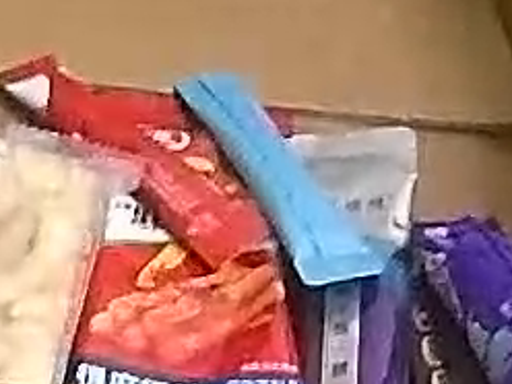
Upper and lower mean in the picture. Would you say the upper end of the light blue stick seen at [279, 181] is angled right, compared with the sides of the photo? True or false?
False.

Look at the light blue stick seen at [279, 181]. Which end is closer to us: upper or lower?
Lower.

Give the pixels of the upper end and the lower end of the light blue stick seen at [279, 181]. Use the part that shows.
[193, 69] and [363, 296]

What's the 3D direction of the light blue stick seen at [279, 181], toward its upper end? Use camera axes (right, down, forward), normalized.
[-0.42, -0.57, 0.71]

